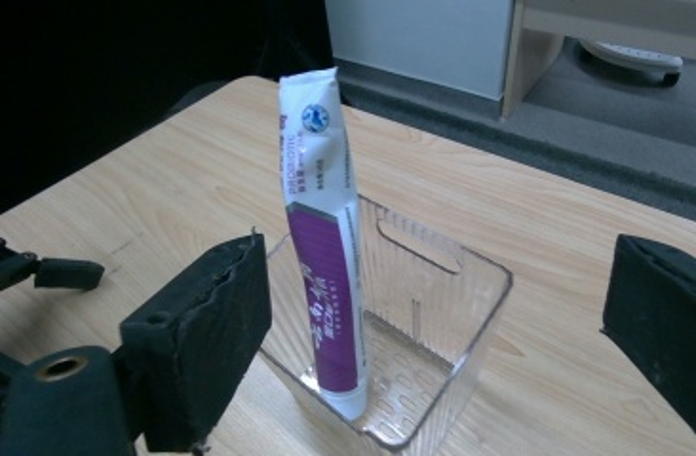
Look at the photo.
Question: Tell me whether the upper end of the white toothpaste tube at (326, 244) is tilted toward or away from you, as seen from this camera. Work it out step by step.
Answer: Ends: upper (307, 70); lower (347, 420)
Axis, lower to upper (right, down, forward): x=-0.09, y=-0.96, z=-0.27
Result: toward me

